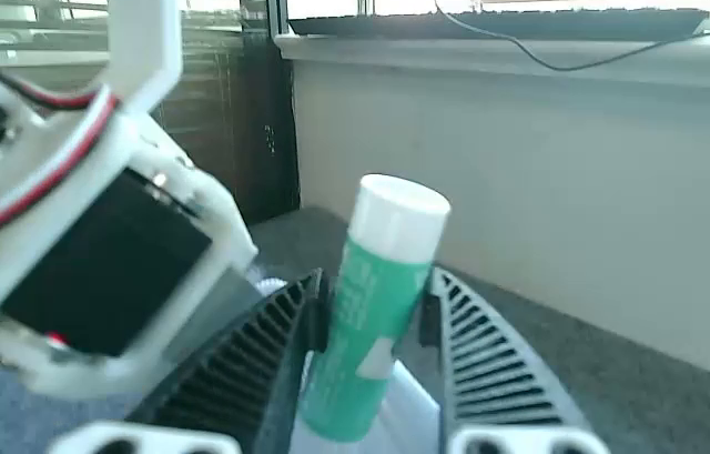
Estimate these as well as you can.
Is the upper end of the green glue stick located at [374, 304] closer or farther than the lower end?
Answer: closer
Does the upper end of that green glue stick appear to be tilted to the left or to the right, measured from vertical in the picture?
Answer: right
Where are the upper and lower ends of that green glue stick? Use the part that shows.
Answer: [414, 183] and [329, 440]
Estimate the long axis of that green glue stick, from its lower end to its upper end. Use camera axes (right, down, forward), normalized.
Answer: (0.27, -0.88, -0.38)
